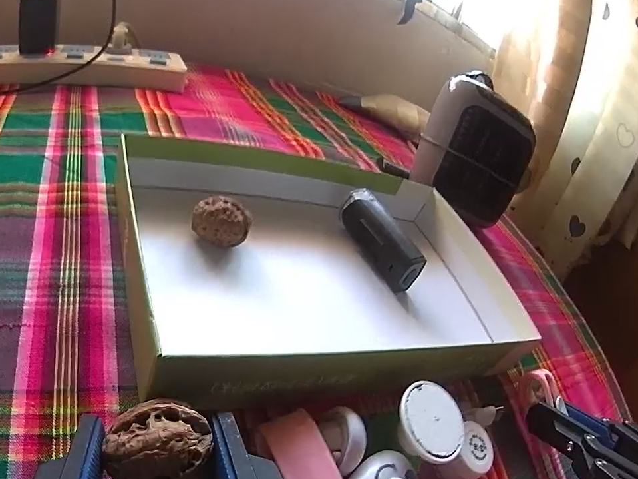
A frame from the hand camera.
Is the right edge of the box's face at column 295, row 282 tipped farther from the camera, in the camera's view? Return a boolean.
True

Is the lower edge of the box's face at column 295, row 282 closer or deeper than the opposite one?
Closer.

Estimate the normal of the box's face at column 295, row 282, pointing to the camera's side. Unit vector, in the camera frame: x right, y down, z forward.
[0.42, -0.74, -0.53]

